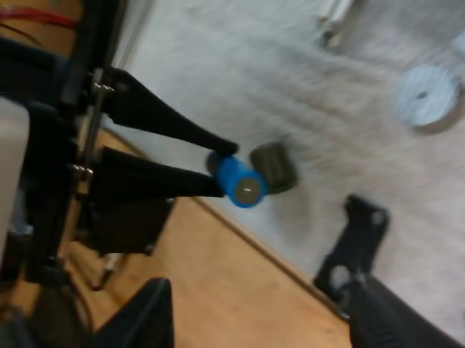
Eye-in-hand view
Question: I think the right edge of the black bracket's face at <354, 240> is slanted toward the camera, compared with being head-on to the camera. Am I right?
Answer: Yep.

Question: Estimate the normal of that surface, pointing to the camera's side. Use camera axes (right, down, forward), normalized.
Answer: (-0.57, -0.23, -0.79)

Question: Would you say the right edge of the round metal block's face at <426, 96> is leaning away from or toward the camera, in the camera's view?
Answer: Toward the camera.

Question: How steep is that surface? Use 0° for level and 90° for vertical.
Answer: 2°.

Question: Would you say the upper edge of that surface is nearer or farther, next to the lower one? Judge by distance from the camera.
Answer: Farther.

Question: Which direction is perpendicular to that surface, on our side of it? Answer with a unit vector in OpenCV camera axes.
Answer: (-0.65, -0.19, -0.73)

